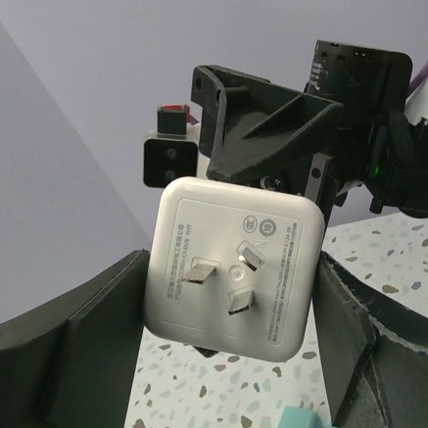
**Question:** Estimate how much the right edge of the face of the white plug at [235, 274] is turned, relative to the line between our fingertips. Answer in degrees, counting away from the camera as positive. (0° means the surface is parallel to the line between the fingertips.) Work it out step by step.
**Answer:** Normal (right, down, forward): (-0.18, -0.01, -0.98)
Line between the fingertips: (1.00, 0.01, -0.08)
Result: -6

